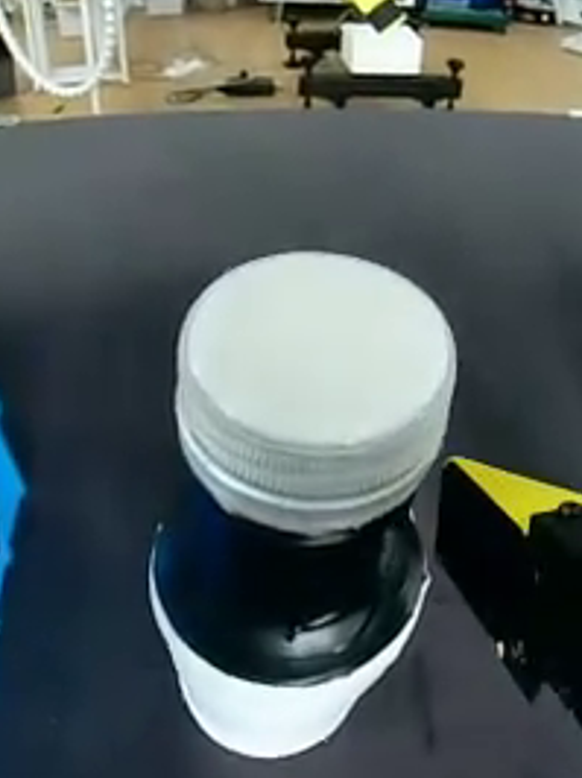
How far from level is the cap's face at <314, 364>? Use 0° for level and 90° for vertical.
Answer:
5 deg
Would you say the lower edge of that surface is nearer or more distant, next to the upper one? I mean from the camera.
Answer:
Nearer
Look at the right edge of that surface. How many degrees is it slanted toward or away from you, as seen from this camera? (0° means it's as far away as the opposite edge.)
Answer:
Away by 3 deg
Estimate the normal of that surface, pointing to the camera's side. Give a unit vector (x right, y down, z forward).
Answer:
(0.02, -0.60, -0.80)
